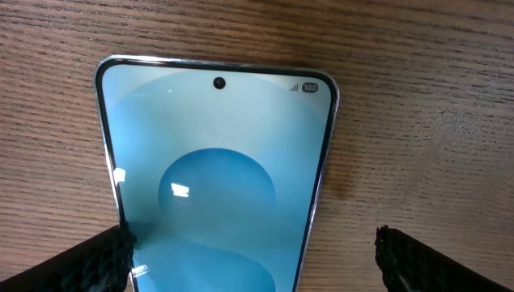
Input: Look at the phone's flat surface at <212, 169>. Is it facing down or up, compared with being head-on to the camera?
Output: down
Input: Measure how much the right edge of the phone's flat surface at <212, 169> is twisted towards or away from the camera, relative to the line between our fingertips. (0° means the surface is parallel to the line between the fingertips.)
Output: away by 5°
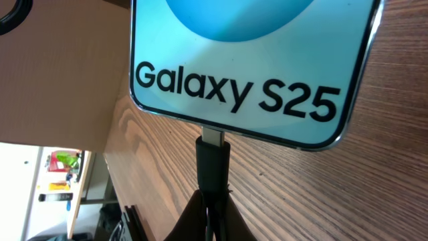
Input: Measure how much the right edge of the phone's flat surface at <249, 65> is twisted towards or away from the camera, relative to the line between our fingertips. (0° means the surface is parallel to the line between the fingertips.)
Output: towards by 23°
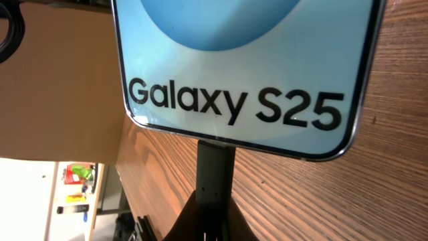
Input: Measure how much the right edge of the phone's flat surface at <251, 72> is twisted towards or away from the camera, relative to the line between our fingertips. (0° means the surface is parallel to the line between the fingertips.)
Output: towards by 26°
